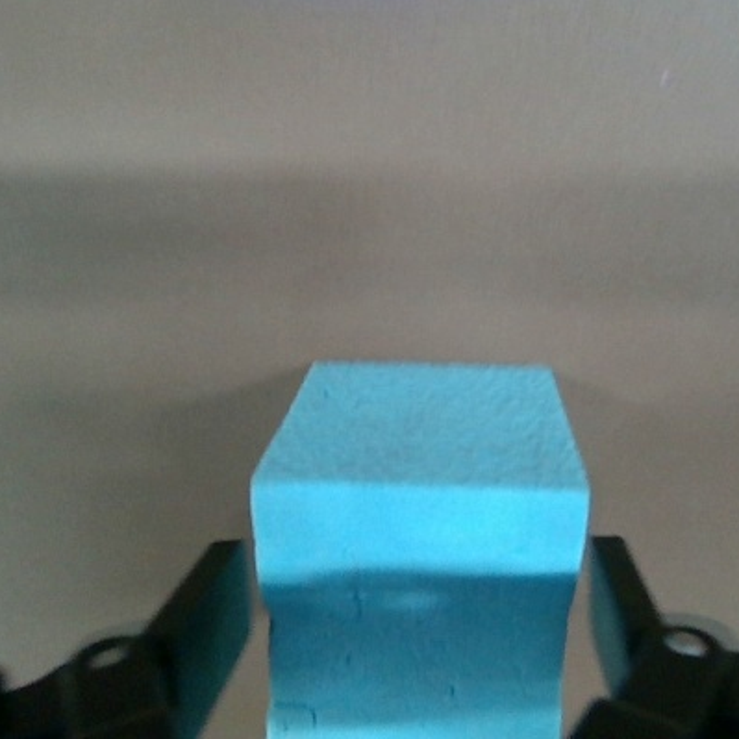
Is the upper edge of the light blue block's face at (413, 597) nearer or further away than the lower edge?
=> Nearer
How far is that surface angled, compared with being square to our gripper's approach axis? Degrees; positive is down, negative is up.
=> 6
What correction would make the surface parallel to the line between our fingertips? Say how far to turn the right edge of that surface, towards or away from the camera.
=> Turn it 2 degrees towards the camera
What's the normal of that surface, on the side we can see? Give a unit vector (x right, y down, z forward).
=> x=-0.08, y=0.31, z=-0.95
